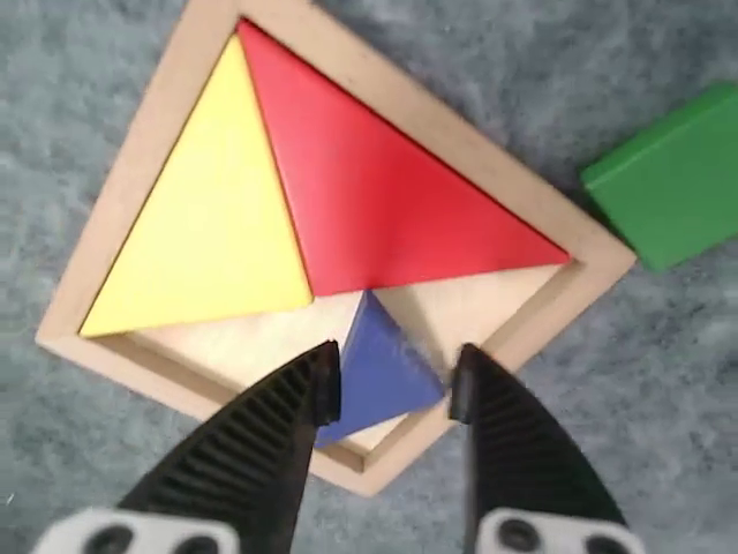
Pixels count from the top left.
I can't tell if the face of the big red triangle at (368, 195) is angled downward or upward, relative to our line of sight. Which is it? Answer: down
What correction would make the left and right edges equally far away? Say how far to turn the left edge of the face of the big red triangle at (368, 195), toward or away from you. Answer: turn it toward me by 2°
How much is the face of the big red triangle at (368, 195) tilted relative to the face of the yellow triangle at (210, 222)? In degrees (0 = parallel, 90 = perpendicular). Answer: 2°
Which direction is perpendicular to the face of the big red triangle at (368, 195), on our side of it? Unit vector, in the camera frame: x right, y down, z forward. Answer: x=-0.03, y=0.51, z=-0.86
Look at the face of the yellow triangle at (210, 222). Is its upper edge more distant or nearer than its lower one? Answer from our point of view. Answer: nearer
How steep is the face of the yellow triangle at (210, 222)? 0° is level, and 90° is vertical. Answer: 1°
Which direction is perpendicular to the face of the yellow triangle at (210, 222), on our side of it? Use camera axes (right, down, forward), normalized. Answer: x=-0.02, y=0.49, z=-0.87
